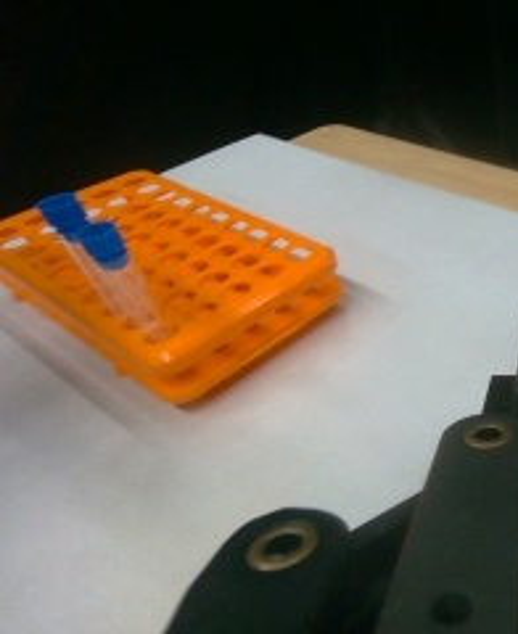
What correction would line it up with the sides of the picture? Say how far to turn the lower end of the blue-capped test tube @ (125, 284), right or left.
turn it left by 28 deg
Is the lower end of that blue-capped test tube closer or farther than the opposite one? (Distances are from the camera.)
farther
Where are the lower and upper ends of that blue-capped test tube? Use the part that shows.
(156, 341) and (92, 222)
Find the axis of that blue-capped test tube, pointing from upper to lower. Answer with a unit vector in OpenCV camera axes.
[0.19, 0.67, 0.72]
